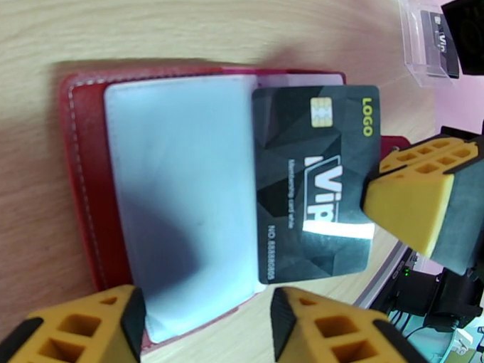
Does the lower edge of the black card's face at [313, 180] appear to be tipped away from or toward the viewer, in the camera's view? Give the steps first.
Normal (right, down, forward): (0.03, 0.23, -0.97)
Result: away

